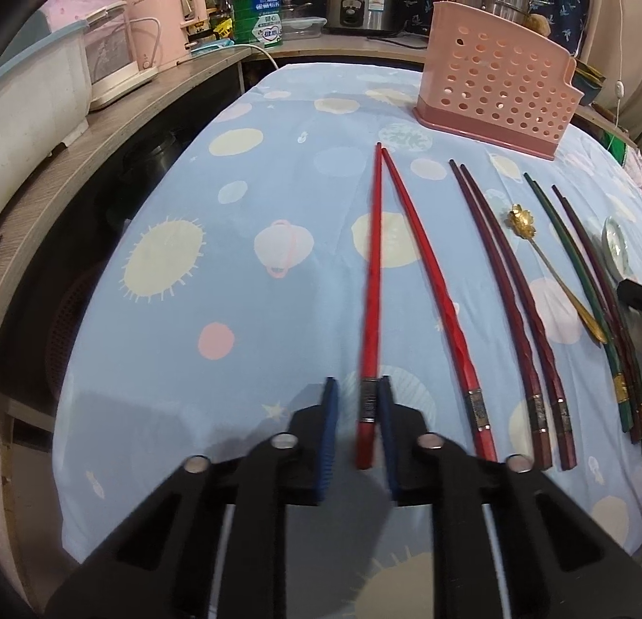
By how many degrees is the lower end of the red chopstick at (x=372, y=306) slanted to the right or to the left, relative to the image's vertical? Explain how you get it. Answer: Ends: lower (x=364, y=469); upper (x=377, y=143)
Result: To the left by 2°.
